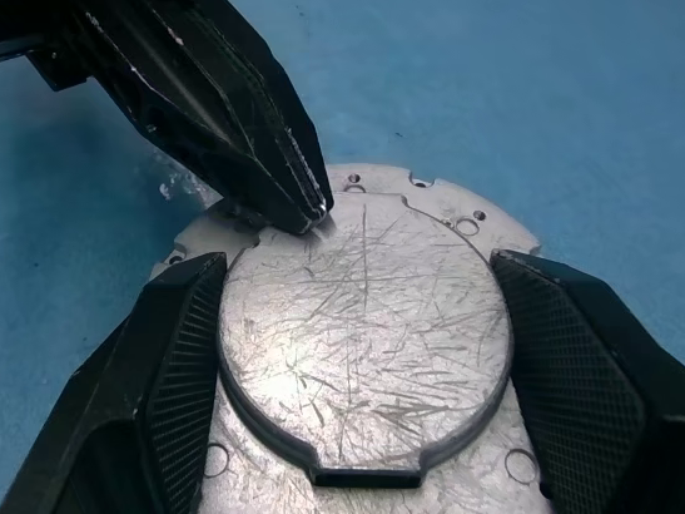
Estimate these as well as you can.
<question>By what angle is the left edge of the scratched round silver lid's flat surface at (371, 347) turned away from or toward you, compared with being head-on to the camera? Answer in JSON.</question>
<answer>{"direction": "toward", "degrees": 5}</answer>
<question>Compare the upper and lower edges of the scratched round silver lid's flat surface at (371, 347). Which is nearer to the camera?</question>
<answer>Lower</answer>
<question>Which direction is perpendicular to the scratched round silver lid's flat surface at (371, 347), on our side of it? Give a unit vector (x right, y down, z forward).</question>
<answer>(0.04, -0.58, -0.81)</answer>
